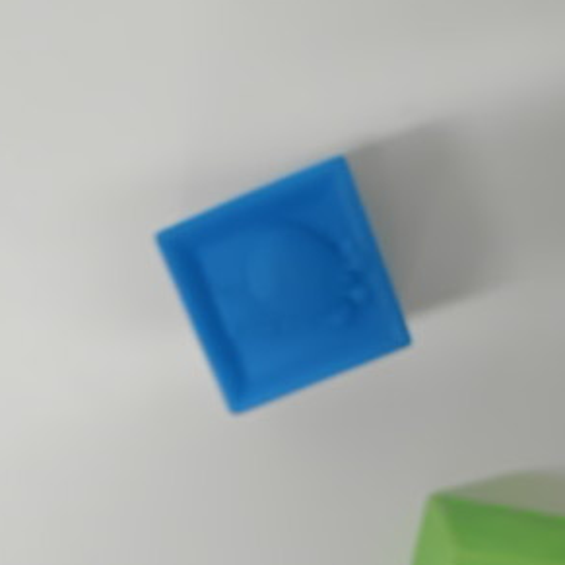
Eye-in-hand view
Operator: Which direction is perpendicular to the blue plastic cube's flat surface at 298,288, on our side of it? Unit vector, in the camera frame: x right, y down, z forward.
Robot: (-0.02, 0.08, -1.00)
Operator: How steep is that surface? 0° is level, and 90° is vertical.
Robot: 1°
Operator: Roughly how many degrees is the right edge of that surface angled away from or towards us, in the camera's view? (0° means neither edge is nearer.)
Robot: 0°
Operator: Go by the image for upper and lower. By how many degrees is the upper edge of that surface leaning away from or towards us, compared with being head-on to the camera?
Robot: Towards by 5°
